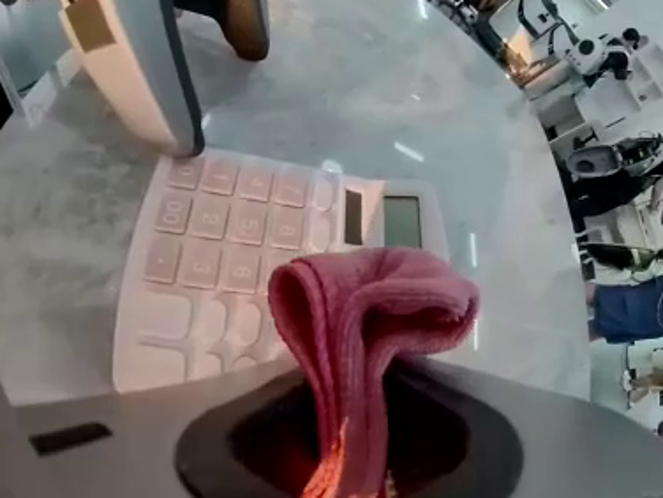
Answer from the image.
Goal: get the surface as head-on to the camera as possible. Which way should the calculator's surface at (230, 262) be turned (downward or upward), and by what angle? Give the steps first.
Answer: Normal (right, down, forward): x=0.30, y=-0.24, z=-0.92
Result: Turn it down by 11°
